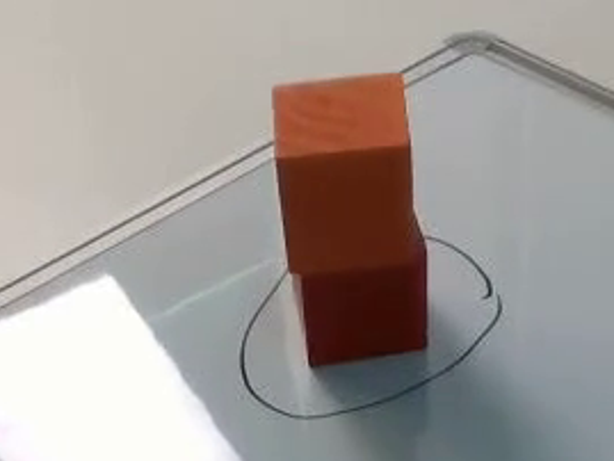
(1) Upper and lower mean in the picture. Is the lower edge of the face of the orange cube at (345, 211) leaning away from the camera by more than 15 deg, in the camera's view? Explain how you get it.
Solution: Normal (right, down, forward): x=0.07, y=0.56, z=-0.82
Result: yes
